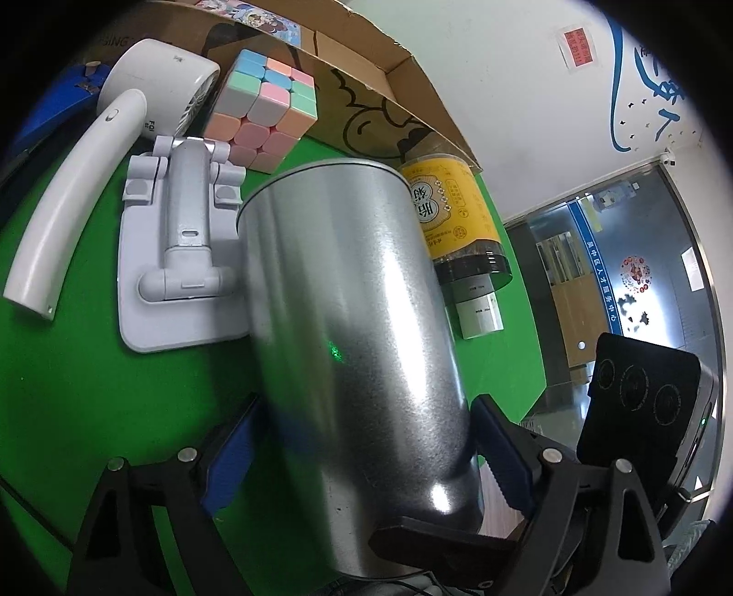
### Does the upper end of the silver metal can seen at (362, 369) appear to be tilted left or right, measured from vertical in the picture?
left

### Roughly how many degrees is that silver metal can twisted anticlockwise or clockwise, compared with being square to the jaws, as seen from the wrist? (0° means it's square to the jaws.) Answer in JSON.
{"direction": "anticlockwise", "degrees": 14}

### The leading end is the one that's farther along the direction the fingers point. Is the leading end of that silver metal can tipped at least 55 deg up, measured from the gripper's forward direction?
yes

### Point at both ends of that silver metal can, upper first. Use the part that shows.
(317, 162) and (413, 572)

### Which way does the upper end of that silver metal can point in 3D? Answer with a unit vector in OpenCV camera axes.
x=-0.22, y=-0.96, z=0.18

